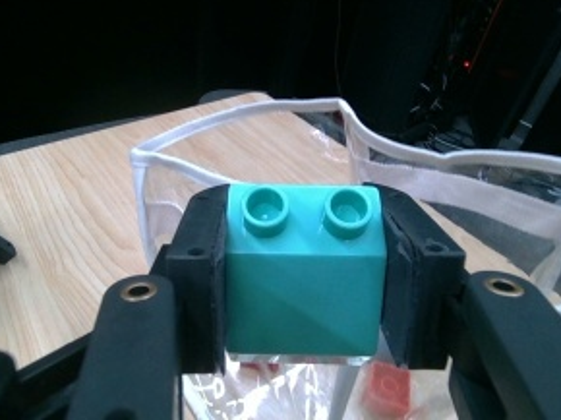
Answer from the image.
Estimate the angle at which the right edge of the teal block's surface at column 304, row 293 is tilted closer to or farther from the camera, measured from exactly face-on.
farther from the camera by 3 degrees
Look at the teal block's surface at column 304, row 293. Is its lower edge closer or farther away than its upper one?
farther away
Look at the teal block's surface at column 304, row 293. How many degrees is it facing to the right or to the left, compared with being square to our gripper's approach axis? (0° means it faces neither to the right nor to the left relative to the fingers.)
to the left by 3 degrees
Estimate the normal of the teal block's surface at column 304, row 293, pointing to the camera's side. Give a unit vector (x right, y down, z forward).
(-0.01, 0.27, -0.96)
